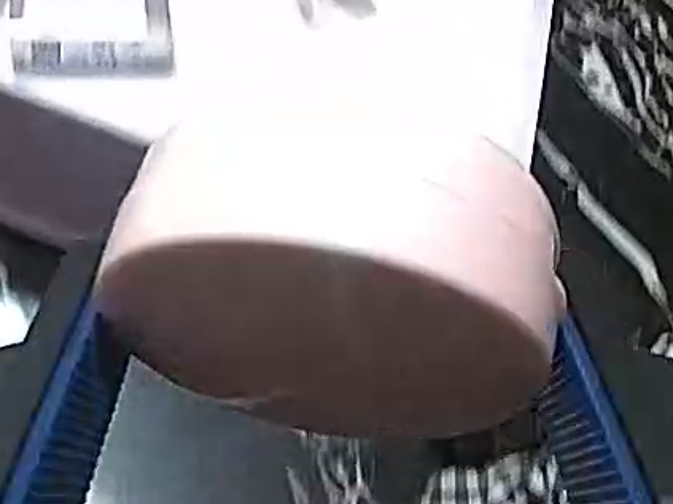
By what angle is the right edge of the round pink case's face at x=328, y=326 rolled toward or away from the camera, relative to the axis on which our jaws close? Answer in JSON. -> {"direction": "toward", "degrees": 11}
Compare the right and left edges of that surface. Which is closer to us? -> Right
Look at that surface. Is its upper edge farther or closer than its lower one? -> Closer
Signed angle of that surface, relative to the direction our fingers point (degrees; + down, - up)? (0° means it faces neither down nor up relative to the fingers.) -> 29
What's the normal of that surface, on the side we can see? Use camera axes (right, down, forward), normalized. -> (-0.17, 0.84, -0.52)
